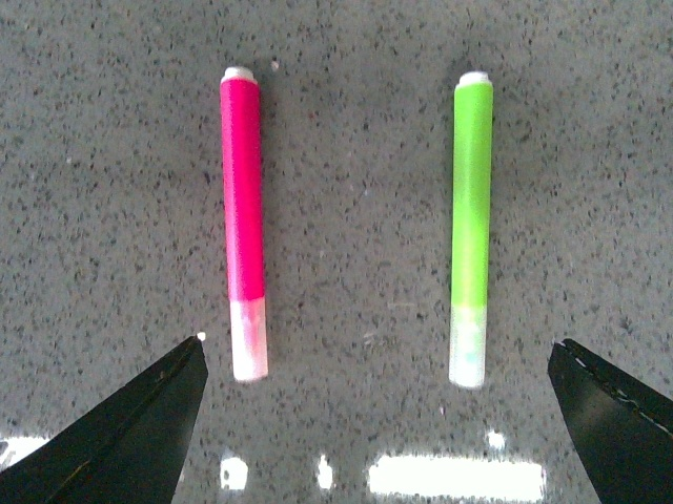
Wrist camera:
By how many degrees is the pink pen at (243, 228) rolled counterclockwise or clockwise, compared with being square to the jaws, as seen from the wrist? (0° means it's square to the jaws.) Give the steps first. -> Ends: upper (238, 67); lower (250, 380)
Axis, lower to upper (right, down, forward): [-0.02, -1.00, -0.05]
Fingers: [0.01, -0.49, 0.87]
Result: CCW by 3°.
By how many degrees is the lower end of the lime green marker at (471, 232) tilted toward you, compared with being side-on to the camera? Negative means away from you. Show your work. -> Ends: lower (467, 387); upper (473, 71)
Axis, upper to lower (right, down, forward): [0.00, 1.00, 0.04]
Result: 0
